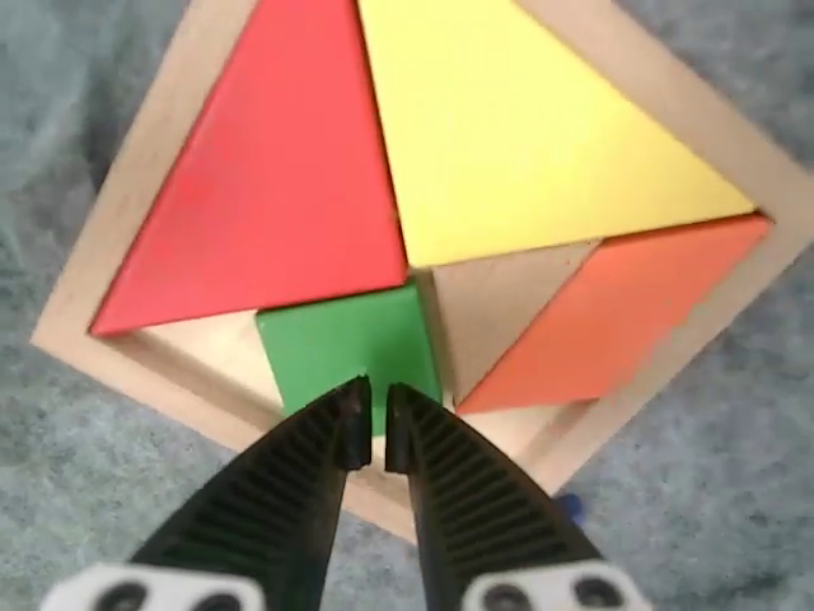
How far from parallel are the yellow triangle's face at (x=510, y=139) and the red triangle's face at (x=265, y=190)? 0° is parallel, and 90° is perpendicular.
3 degrees

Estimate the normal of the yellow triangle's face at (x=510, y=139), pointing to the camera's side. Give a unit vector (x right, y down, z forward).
(0.00, 0.38, -0.93)

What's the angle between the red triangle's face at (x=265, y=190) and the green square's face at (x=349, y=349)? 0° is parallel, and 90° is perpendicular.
5 degrees

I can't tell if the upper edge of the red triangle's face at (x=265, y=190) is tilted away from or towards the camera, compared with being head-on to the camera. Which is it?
towards

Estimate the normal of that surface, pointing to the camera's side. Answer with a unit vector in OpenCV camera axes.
(-0.05, 0.40, -0.92)

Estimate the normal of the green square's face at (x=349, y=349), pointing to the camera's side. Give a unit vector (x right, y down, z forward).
(-0.04, 0.48, -0.88)

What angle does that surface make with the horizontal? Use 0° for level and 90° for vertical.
4 degrees

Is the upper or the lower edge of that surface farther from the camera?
lower

